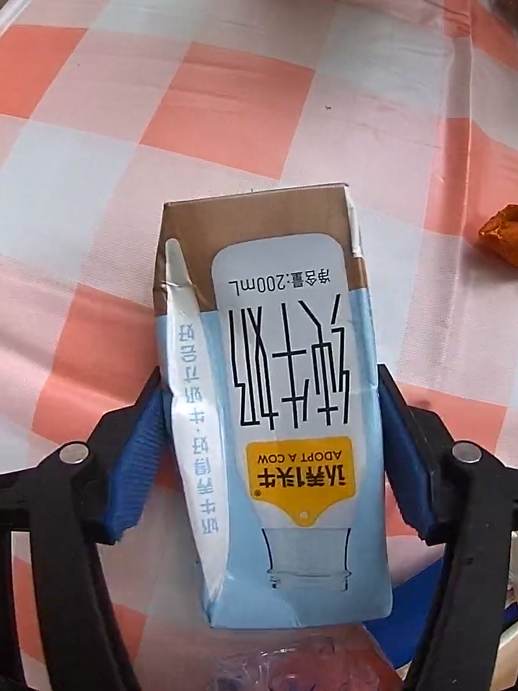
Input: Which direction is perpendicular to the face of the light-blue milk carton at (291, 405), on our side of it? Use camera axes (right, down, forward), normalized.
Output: x=-0.17, y=0.00, z=-0.99
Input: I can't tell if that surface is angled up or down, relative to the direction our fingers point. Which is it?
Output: up
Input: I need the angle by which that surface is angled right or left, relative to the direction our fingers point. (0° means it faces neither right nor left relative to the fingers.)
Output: 10 deg left
